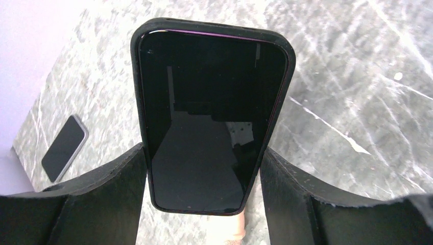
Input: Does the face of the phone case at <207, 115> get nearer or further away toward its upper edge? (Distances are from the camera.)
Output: nearer
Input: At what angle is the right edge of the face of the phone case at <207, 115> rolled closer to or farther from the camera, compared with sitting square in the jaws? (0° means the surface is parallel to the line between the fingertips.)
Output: farther by 1°
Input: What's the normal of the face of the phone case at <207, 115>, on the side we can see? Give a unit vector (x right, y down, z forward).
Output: (0.00, 0.59, -0.81)
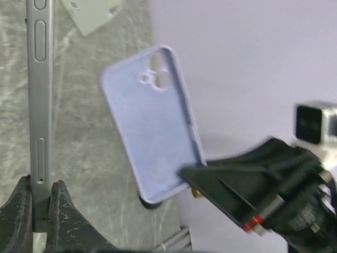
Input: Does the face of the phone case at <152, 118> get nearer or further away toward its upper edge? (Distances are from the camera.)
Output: nearer
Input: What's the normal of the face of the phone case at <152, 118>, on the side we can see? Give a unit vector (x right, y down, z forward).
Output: (0.41, 0.23, -0.88)
